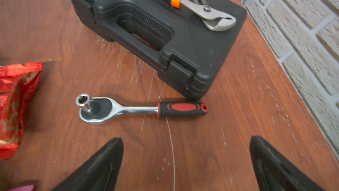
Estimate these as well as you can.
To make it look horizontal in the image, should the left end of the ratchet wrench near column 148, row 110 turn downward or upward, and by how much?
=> 0°
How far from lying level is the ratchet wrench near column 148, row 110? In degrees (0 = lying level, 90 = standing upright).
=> 5°
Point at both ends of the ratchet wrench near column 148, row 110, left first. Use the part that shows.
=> column 73, row 109 and column 208, row 110
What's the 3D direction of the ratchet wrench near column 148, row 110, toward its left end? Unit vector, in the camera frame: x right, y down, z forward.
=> [-1.00, -0.03, -0.04]
